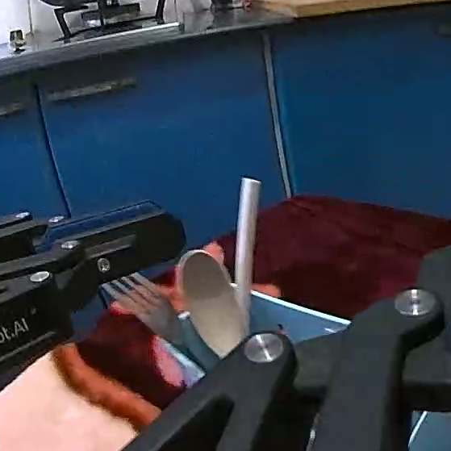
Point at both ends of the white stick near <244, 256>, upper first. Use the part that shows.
<250, 178> and <243, 333>
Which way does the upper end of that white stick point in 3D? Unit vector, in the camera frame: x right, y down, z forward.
x=0.11, y=-0.99, z=0.01
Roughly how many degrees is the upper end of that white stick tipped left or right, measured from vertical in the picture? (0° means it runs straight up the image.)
3 degrees right
